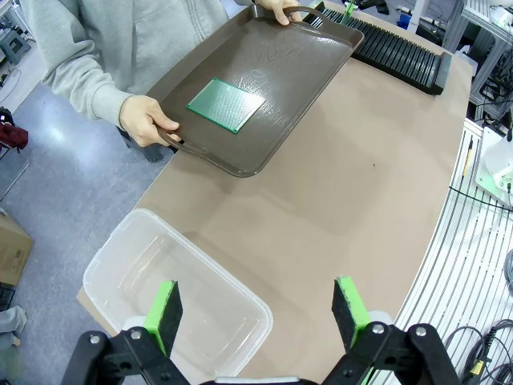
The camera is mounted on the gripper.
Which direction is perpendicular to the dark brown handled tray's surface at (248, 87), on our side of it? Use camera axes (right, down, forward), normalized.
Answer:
[-0.16, -0.39, -0.91]
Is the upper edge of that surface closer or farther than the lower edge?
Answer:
Farther
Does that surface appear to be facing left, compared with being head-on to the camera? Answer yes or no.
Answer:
Yes
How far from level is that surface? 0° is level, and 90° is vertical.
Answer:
5 deg
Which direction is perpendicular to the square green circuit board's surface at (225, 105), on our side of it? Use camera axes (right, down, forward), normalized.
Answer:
[-0.15, -0.39, -0.91]
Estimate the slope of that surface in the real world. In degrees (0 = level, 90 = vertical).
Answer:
4 deg
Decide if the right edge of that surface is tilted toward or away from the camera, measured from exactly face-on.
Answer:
Toward
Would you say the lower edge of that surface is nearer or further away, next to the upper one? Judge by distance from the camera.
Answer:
Nearer
